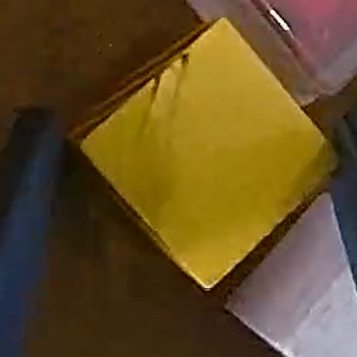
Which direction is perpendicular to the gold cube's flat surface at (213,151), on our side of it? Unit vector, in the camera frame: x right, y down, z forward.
x=0.13, y=0.13, z=-0.98
